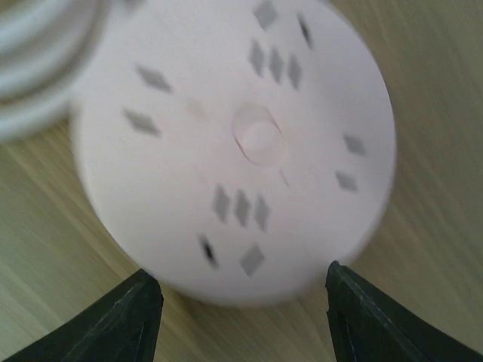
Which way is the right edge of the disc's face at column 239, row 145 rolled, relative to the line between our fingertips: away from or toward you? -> away
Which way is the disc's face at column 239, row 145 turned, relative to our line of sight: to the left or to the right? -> right
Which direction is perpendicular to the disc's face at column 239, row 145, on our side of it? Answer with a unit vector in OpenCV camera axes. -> [0.28, -0.03, -0.96]
